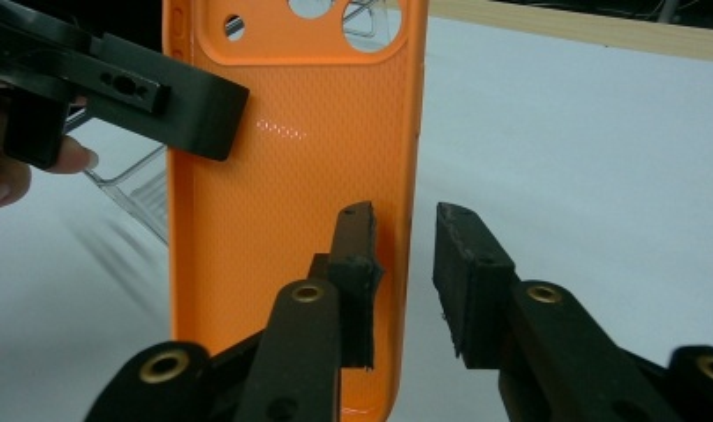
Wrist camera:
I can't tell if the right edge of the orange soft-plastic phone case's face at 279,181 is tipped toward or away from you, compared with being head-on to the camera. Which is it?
Toward me
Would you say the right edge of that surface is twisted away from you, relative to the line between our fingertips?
No
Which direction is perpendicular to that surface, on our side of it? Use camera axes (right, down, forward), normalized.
[-0.21, 0.12, -0.97]
